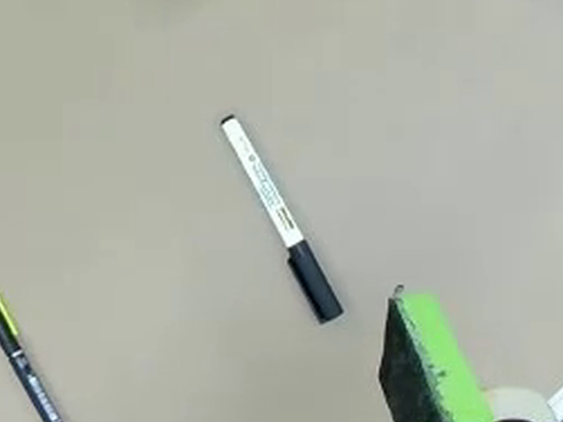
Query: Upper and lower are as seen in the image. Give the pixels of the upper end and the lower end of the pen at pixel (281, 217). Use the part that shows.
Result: (228, 117) and (332, 319)
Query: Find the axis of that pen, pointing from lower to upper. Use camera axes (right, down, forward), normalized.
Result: x=-0.46, y=-0.88, z=0.10
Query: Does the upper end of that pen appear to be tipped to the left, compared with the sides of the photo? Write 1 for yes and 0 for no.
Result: 1
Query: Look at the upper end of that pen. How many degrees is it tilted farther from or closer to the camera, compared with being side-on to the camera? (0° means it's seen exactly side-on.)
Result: farther by 6 degrees
